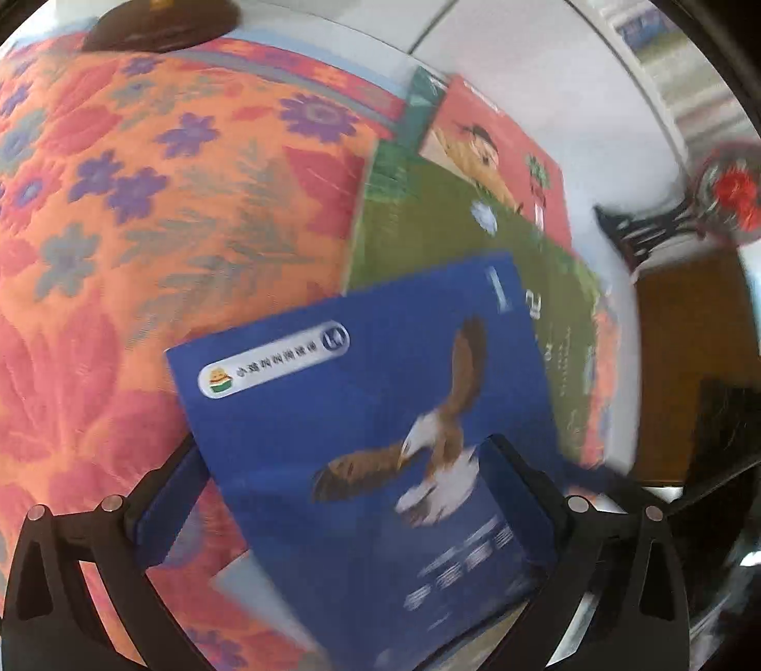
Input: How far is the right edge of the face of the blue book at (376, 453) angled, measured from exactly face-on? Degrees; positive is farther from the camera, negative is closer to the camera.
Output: 26
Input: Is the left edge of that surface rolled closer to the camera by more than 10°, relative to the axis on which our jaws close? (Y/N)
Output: Y
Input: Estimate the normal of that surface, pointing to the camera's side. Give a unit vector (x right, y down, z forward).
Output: (0.44, -0.09, -0.89)
